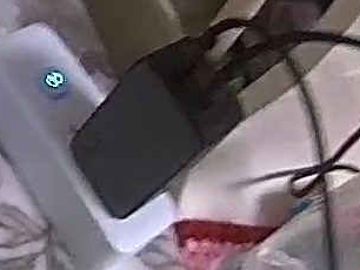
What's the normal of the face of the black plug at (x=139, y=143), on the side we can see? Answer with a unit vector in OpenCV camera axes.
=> (-0.54, 0.32, -0.78)
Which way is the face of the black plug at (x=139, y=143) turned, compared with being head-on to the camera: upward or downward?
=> Down
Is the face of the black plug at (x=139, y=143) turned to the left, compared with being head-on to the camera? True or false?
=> True
